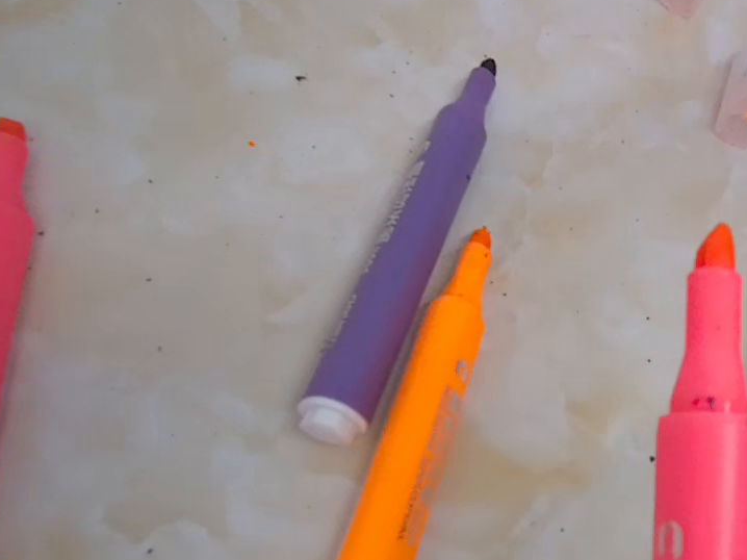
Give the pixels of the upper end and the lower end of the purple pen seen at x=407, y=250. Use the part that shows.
x=491, y=58 and x=323, y=442
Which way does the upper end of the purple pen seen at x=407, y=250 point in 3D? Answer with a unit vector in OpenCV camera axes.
(0.38, -0.80, 0.46)
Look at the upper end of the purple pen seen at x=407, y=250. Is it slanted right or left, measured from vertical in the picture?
right
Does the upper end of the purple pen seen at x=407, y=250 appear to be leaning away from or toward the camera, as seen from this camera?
away
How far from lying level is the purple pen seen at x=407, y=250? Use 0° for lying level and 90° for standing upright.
1°
